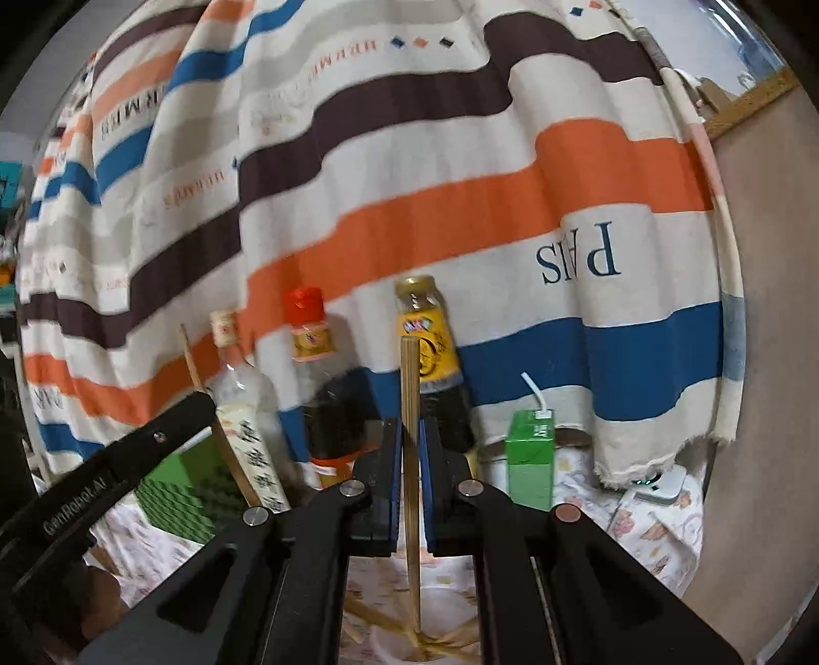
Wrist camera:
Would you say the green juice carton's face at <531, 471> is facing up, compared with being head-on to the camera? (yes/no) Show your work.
Normal (right, down, forward): x=-0.39, y=0.13, z=-0.91
Result: no
